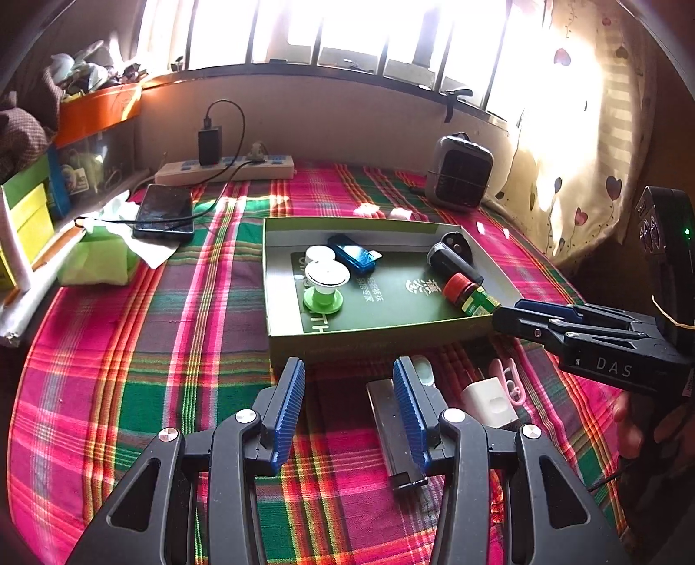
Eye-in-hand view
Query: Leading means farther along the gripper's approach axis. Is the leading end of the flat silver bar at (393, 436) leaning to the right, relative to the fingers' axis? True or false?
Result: false
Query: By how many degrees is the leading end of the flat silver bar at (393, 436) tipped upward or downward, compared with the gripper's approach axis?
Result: upward by 29 degrees
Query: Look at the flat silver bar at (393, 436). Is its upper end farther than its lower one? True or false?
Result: true
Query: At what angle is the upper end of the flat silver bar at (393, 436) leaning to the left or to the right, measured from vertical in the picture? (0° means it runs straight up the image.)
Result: to the left by 16 degrees
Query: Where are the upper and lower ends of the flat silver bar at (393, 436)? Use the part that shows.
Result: (376, 380) and (408, 492)
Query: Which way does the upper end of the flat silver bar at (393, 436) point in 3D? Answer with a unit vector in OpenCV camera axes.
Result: x=-0.19, y=-0.65, z=0.73
